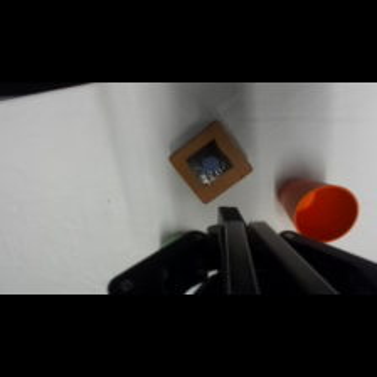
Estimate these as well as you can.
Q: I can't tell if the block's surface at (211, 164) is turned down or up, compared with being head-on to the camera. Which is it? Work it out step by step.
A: Normal (right, down, forward): (-0.01, 0.30, -0.95)
Result: down
